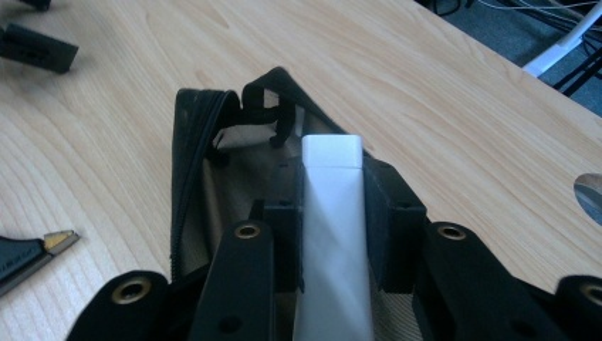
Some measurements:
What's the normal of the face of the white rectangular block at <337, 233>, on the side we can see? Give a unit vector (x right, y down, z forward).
x=0.01, y=-0.39, z=-0.92
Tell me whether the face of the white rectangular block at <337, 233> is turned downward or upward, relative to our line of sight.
upward
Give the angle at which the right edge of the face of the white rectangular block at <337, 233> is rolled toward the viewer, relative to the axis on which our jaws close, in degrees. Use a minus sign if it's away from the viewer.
0
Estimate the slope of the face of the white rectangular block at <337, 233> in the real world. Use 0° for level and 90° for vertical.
10°
